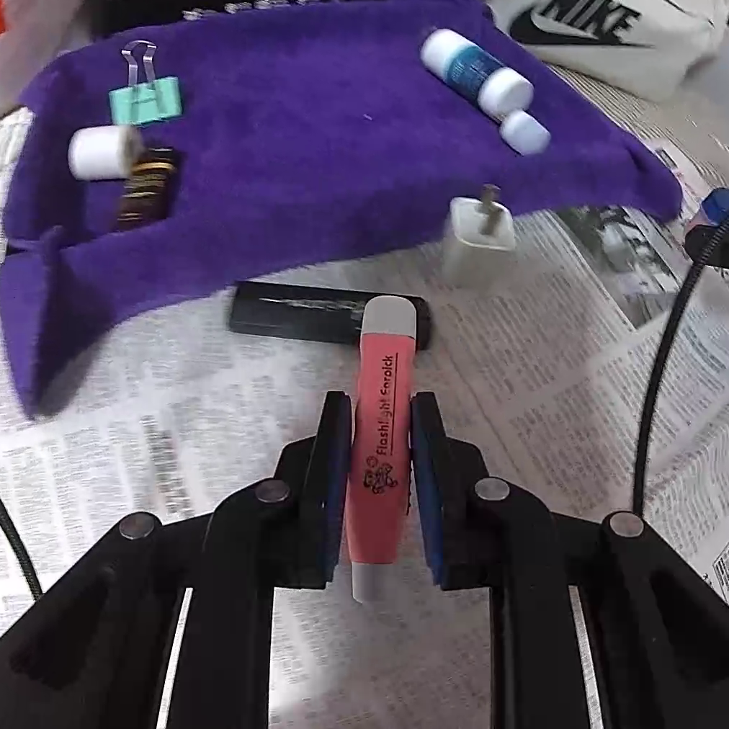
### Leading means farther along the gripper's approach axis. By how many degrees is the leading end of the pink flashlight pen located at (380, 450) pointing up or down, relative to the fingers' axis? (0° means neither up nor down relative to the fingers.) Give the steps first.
Ends: upper (388, 295); lower (371, 602)
Axis, lower to upper (right, down, forward): x=0.07, y=-0.94, z=0.35
Fingers: x=0.02, y=-0.42, z=0.91
Result: up by 45°

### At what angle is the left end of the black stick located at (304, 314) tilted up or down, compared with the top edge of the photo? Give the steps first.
Ends: left (228, 305); right (380, 322)
Result: up by 7°

